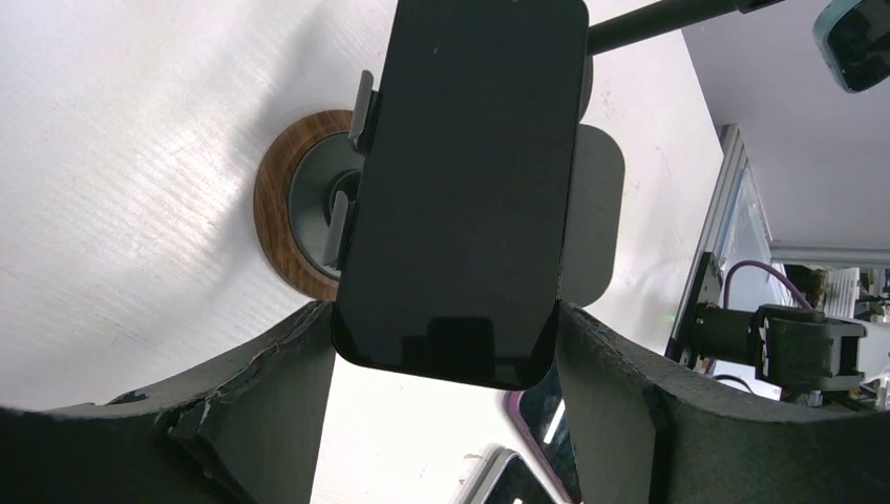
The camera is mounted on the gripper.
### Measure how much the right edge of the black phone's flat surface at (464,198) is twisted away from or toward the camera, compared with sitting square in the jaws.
toward by 3 degrees

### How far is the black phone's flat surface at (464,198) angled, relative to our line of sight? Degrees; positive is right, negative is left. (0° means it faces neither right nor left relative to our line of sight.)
-2

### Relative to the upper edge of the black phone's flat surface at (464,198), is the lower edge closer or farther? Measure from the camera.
closer

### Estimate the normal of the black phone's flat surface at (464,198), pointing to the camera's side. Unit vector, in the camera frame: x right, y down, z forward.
(-0.07, -0.21, -0.98)

